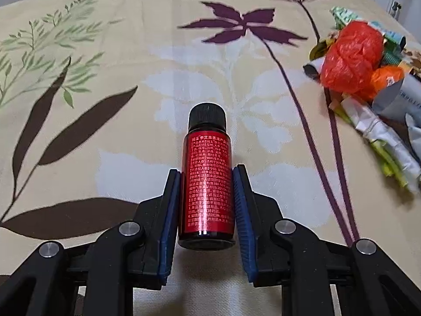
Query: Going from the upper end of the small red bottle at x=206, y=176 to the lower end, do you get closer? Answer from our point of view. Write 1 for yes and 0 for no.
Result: 1
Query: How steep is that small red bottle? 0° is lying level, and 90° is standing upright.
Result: 0 degrees
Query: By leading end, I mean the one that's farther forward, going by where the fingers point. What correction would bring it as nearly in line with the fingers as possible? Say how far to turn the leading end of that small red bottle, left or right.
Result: 0 degrees
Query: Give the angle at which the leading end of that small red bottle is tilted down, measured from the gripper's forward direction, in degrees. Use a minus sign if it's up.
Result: -29
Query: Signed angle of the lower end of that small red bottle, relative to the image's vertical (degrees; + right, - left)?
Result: 1
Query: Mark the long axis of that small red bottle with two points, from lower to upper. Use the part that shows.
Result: x=207, y=249 and x=205, y=102
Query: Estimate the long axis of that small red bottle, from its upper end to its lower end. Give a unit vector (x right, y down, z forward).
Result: x=0.02, y=0.82, z=-0.58
